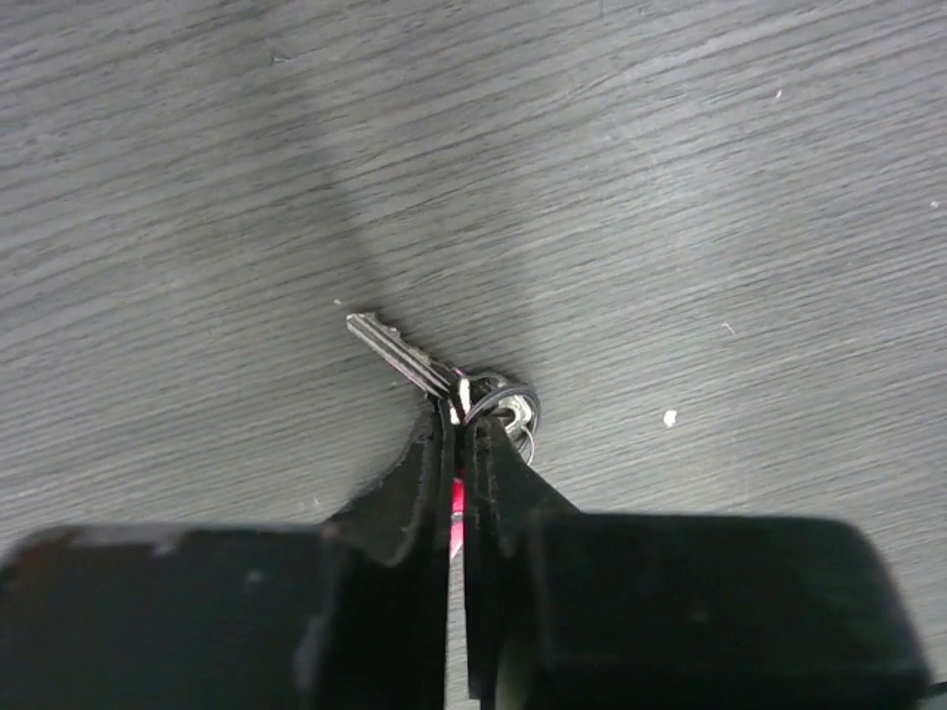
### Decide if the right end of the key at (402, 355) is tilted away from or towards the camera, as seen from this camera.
away

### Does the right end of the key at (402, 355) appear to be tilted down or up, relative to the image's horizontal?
down

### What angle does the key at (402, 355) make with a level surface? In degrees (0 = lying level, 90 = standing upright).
6 deg

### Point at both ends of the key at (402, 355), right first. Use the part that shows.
(454, 394) and (348, 314)

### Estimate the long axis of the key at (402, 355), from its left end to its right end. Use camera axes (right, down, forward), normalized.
(0.75, 0.59, 0.30)

